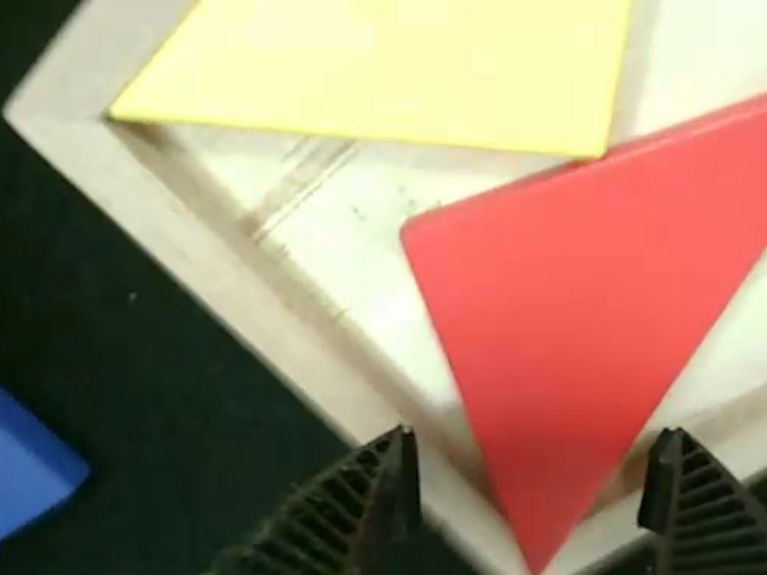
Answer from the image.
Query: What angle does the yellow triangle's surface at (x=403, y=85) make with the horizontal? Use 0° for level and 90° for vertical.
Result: 2 degrees
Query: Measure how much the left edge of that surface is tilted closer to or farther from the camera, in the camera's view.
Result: Farther from the camera by 7 degrees
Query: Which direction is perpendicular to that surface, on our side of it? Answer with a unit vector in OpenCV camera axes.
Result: x=-0.15, y=0.34, z=-0.93
